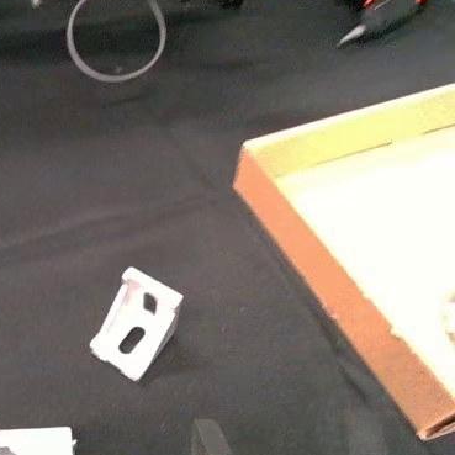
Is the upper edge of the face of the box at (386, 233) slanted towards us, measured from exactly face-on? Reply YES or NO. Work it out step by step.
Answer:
Normal (right, down, forward): x=0.19, y=-0.64, z=-0.74
Result: NO
